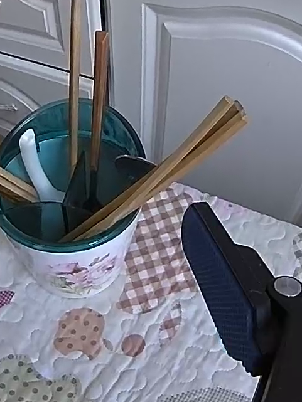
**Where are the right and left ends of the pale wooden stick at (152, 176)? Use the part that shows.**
(236, 104) and (63, 244)

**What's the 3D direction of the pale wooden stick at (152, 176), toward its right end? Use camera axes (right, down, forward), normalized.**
(0.54, -0.38, -0.75)

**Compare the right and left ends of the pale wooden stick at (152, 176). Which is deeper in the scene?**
the left end

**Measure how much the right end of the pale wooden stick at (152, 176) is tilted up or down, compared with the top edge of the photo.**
39 degrees up

